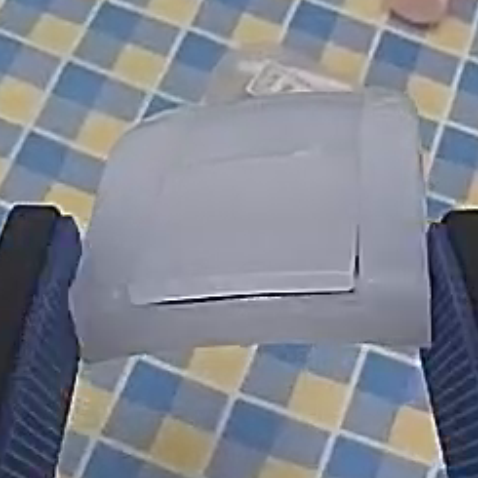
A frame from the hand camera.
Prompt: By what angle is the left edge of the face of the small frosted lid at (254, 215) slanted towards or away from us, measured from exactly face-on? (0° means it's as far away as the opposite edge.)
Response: away from us by 1°

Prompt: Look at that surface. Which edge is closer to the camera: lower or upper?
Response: the lower edge

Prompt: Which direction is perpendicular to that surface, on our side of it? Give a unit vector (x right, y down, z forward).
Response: (-0.02, -0.44, -0.90)

